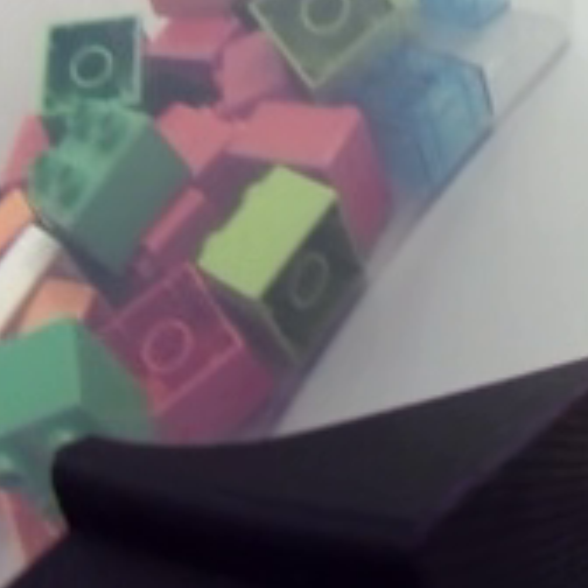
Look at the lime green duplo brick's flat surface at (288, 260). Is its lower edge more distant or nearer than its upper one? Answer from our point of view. more distant
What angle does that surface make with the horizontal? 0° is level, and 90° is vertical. 85 deg
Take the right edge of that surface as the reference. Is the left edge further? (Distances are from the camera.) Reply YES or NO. NO
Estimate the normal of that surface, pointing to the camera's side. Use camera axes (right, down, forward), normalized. x=0.74, y=0.38, z=-0.56
